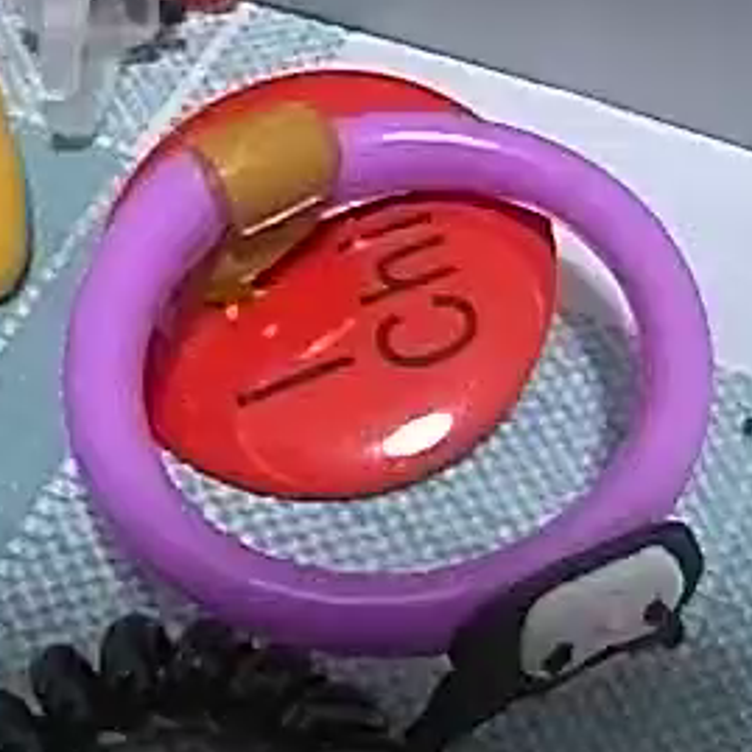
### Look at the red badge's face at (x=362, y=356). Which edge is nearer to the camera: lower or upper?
Lower.

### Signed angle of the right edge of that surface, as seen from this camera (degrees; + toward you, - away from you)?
1

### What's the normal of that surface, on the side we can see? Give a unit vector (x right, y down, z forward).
[-0.01, -0.31, -0.95]

